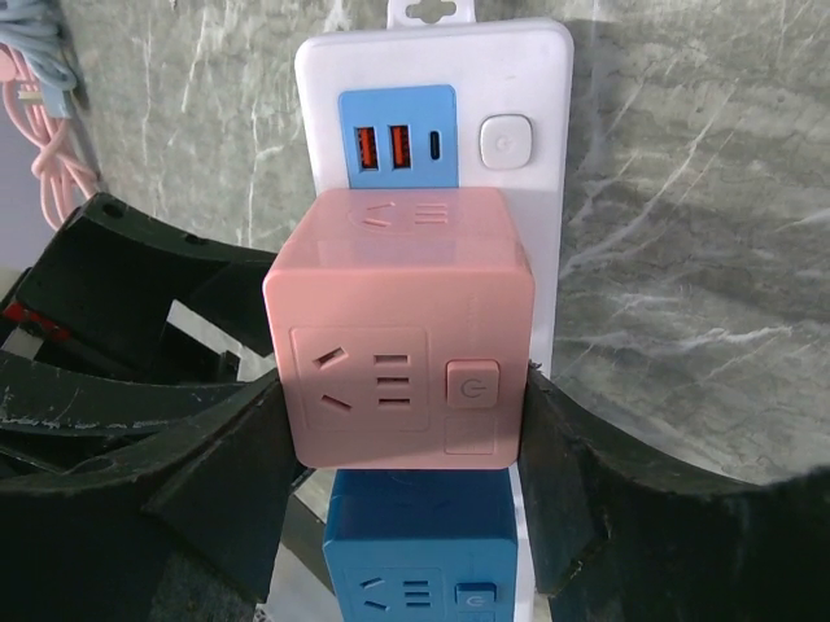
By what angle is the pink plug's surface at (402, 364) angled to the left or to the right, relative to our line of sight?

Left by 4°.

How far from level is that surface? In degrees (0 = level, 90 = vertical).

40°.

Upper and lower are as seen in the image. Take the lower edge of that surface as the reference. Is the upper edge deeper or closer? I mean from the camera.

Closer.

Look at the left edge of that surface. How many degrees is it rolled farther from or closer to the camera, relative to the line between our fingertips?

Farther by 1°.

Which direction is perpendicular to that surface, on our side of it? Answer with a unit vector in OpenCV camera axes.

x=-0.04, y=0.48, z=-0.87

